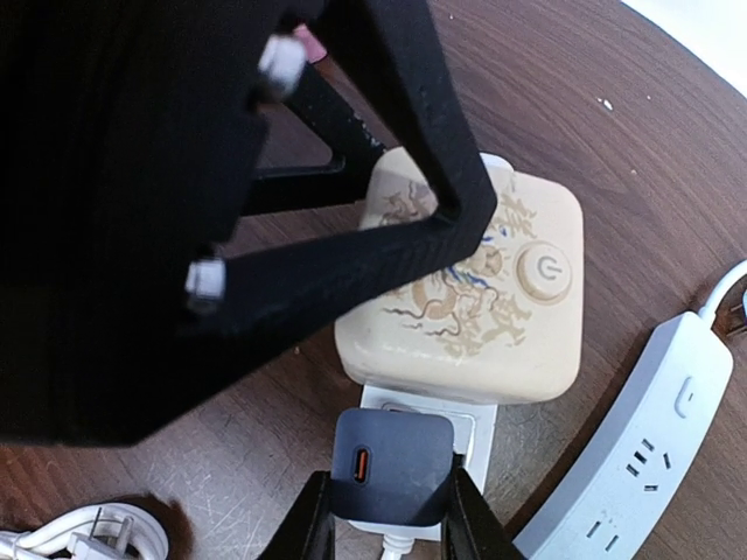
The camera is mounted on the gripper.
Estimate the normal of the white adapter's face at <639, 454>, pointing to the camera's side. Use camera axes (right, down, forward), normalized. (-0.02, -0.32, -0.95)
